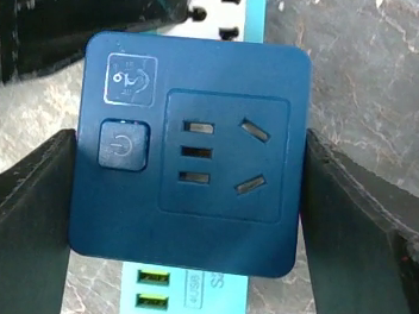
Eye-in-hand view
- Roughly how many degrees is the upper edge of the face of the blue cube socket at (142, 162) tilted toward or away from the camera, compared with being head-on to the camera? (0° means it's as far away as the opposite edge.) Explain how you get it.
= Normal (right, down, forward): (-0.02, 0.09, -1.00)
Result: Toward by 6°.
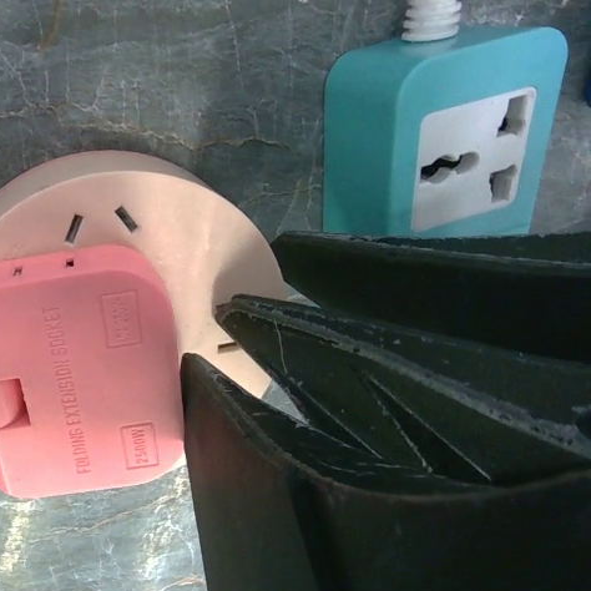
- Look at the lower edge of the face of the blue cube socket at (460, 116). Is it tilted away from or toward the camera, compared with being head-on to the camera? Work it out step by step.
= Normal (right, down, forward): (0.51, 0.44, -0.74)
Result: Away.
